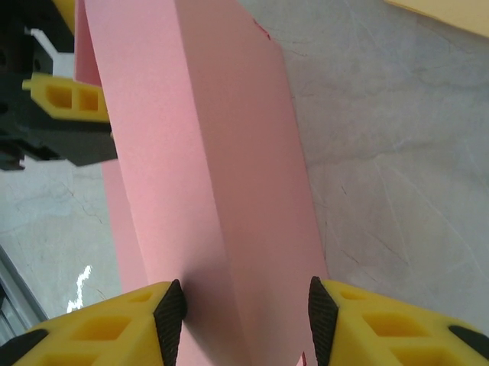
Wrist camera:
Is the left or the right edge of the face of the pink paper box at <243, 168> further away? right
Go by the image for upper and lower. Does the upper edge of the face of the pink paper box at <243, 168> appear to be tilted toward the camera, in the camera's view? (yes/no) no
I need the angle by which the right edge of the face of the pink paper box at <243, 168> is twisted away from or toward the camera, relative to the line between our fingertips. away by 61°
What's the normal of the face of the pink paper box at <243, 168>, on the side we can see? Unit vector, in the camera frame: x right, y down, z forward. [0.87, -0.18, -0.46]
